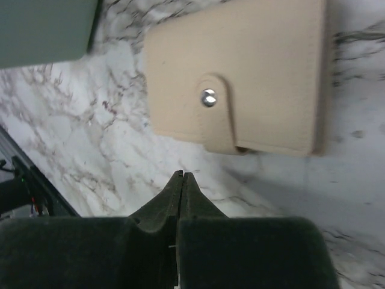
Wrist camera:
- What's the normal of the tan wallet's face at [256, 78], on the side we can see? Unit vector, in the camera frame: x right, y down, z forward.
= (-0.64, 0.24, -0.73)
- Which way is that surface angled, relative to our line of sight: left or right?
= Left.
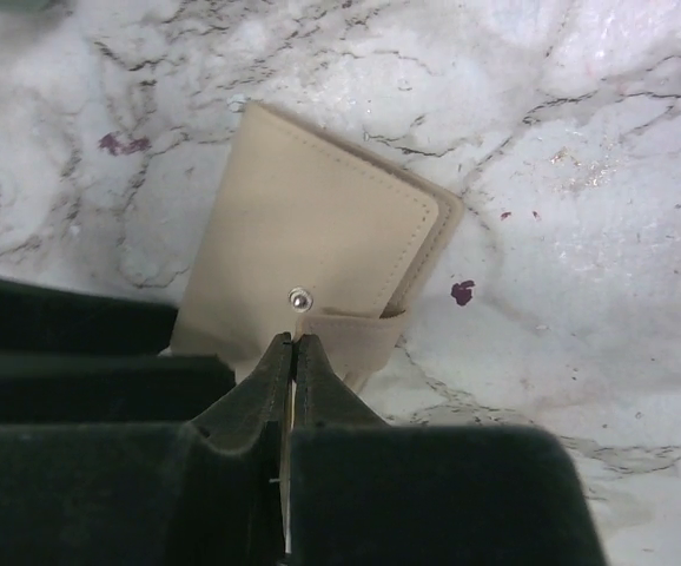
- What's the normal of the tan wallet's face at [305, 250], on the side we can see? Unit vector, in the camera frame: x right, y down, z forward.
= (-0.39, 0.20, -0.90)
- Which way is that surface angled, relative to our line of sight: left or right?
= Left.
